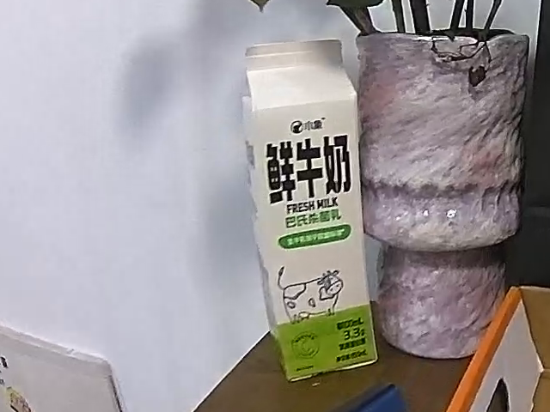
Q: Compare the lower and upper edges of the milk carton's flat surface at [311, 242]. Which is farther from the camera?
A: Lower
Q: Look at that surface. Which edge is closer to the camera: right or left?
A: Left
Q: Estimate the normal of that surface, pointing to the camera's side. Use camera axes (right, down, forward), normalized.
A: (0.15, 0.25, -0.96)
